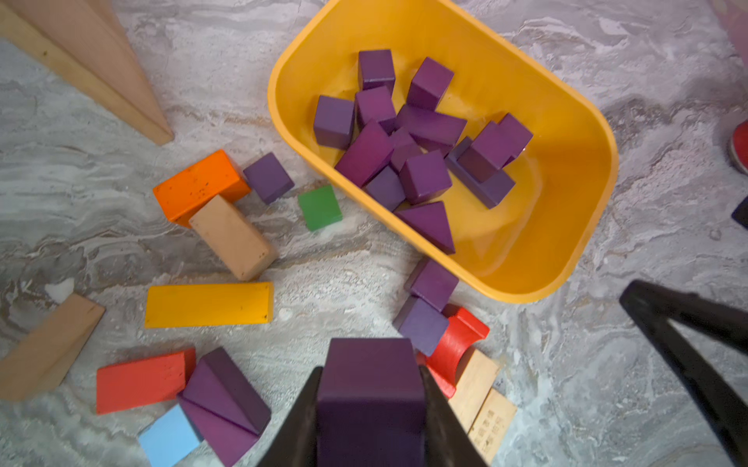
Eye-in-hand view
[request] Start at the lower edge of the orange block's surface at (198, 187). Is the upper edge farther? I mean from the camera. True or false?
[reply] True
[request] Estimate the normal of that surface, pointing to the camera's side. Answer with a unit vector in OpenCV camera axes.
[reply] x=0.09, y=-0.16, z=-0.98
